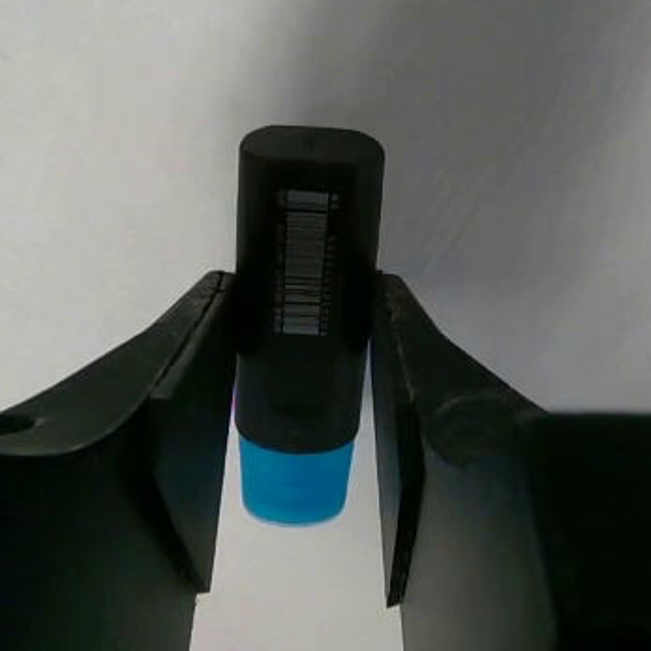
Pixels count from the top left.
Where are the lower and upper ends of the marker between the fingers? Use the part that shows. (294, 524) and (308, 127)
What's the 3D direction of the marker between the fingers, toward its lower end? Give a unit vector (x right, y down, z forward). (-0.04, 0.85, 0.53)
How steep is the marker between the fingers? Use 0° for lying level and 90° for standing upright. 12°
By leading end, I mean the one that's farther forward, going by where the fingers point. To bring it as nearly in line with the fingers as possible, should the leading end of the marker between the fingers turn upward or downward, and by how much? turn it 62° down
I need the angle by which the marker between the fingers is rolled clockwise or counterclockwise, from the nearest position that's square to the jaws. 3° CW
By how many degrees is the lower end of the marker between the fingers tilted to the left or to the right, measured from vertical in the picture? 2° left
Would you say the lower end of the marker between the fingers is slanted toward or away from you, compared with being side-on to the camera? away
